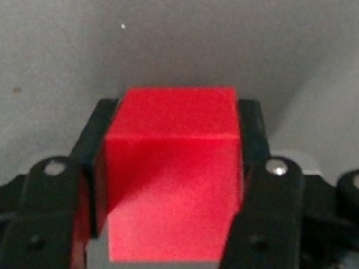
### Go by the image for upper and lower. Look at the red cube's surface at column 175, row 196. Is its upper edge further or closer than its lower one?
Closer.

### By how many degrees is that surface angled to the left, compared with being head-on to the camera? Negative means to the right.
3

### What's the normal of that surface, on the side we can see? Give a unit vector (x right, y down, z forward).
[-0.04, 0.45, -0.89]

